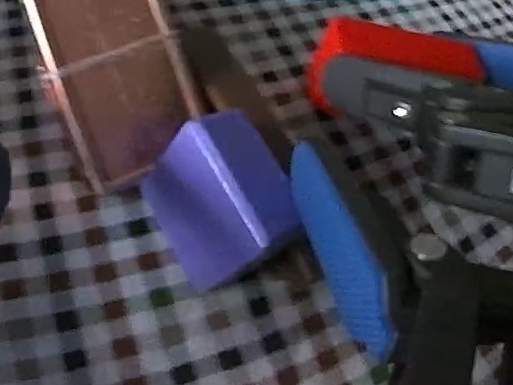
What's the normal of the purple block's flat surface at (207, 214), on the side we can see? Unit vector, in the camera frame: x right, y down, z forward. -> x=-0.65, y=0.32, z=-0.69
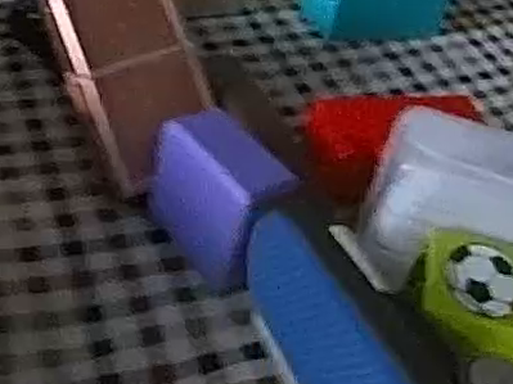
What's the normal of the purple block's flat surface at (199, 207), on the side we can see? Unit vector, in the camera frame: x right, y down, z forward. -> x=-0.73, y=0.31, z=-0.61
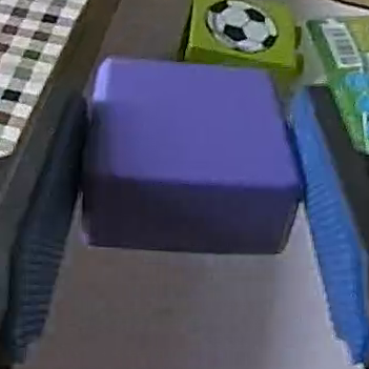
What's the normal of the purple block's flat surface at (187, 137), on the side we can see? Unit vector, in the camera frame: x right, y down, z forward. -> x=0.03, y=-0.66, z=-0.75
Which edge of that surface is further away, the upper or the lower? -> Upper
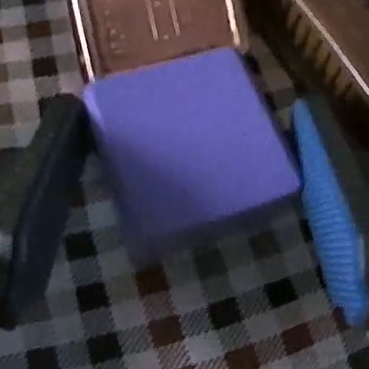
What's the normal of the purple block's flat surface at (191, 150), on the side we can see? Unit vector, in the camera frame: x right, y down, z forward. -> x=0.07, y=-0.30, z=-0.95
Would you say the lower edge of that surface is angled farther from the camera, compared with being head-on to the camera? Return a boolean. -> False
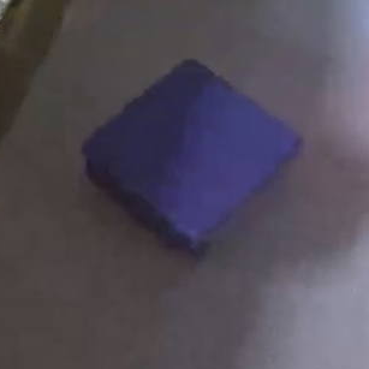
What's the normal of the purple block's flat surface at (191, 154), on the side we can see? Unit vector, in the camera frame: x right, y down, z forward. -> x=0.07, y=-0.35, z=-0.94
